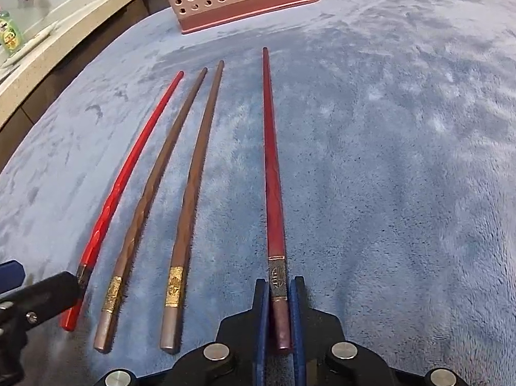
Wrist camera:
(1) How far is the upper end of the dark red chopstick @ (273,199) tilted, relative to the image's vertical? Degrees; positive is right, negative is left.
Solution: -3
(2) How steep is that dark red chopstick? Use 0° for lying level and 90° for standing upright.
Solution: 1 deg
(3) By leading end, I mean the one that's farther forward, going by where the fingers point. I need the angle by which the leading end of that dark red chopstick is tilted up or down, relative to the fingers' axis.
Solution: 38 deg up
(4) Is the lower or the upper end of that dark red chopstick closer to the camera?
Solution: the lower end
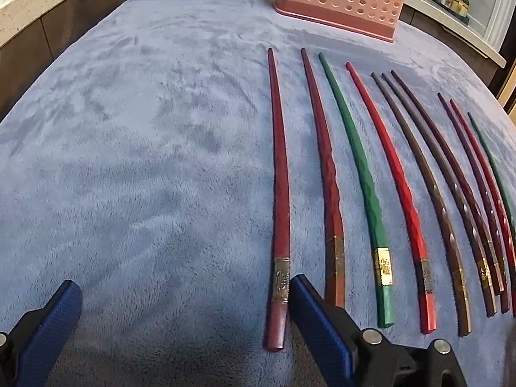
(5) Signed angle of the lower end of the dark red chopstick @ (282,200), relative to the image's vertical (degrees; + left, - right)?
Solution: -1
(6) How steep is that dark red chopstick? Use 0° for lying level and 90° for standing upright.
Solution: 0 deg
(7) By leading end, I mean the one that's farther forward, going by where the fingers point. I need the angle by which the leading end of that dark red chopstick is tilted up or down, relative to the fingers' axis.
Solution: 42 deg up
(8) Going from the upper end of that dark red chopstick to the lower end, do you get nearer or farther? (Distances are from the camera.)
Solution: nearer
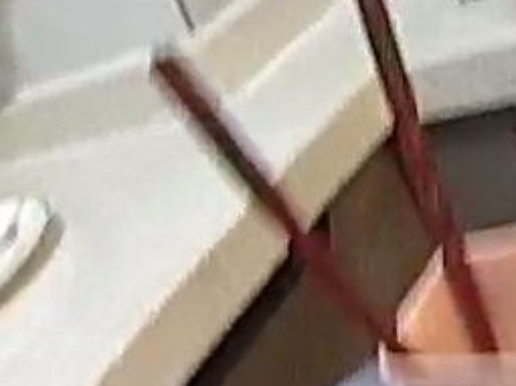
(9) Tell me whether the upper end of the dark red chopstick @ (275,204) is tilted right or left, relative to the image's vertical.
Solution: left
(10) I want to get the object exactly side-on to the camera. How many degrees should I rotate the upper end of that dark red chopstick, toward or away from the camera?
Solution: turn it 13 deg away from the camera
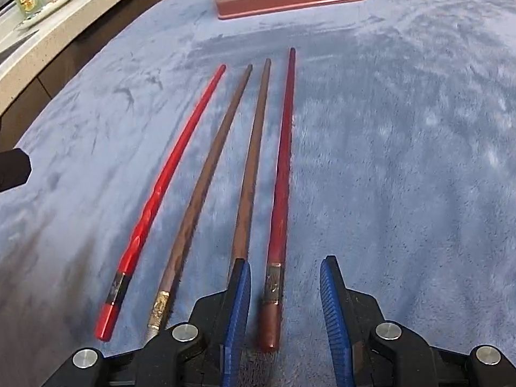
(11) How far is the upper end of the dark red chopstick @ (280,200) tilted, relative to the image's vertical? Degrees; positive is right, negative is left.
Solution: 5
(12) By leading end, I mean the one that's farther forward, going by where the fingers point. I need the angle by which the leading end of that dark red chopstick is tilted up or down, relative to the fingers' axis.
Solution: 36 deg up
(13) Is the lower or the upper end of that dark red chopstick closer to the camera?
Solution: the lower end
